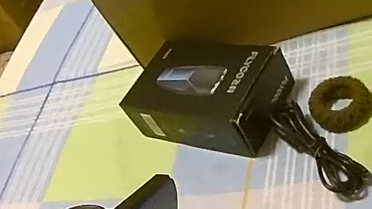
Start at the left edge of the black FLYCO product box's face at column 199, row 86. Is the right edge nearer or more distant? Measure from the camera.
Nearer.

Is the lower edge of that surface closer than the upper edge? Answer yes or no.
Yes.

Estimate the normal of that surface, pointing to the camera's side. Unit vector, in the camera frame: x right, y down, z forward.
x=-0.48, y=-0.64, z=-0.60

